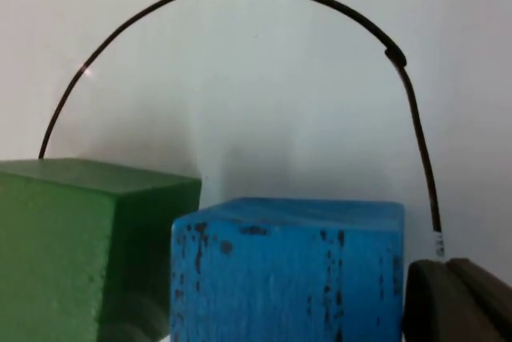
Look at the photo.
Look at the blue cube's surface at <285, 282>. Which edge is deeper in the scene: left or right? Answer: The left edge
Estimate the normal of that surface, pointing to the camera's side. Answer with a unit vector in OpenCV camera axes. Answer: (-0.26, -0.05, -0.96)
